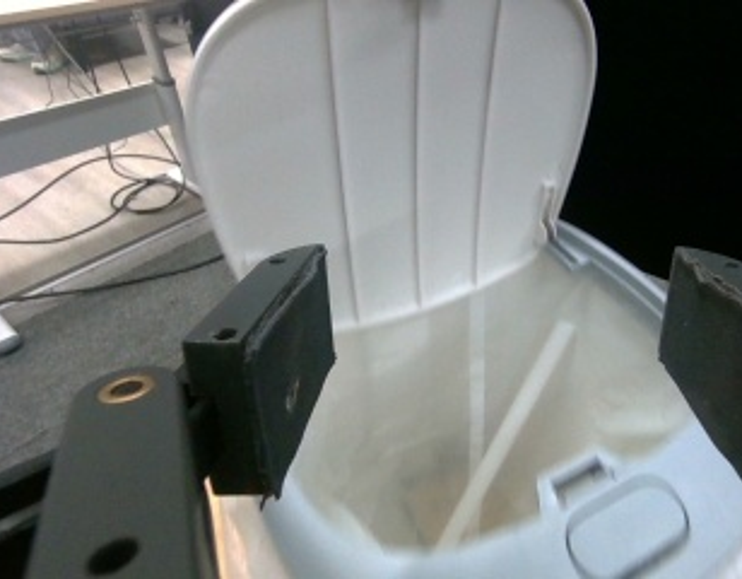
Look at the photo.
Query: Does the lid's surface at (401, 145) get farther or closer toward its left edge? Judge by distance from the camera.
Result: Closer.
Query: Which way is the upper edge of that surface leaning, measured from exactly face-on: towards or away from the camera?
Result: Towards.
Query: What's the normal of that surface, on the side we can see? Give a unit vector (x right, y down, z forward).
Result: (0.36, 0.59, -0.72)
